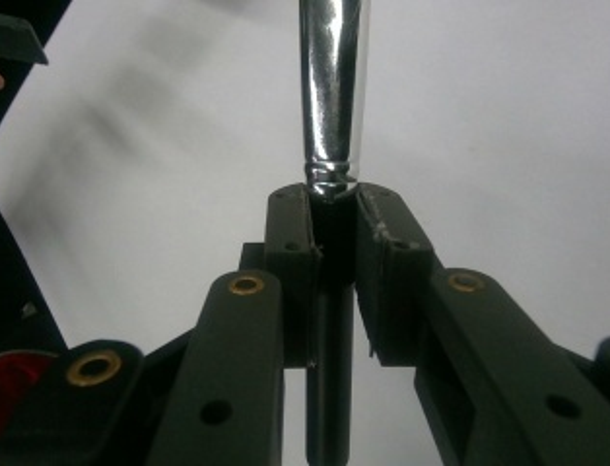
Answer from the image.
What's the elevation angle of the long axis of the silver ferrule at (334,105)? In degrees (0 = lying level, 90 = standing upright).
29 degrees
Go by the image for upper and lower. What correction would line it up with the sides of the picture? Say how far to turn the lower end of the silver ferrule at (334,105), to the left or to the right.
0 degrees
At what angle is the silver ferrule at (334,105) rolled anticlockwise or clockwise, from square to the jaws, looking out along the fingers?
anticlockwise by 2 degrees
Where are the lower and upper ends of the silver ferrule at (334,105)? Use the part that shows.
(334,199) and (333,0)
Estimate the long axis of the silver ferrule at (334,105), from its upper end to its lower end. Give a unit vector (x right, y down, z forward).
[0.02, 0.96, 0.26]
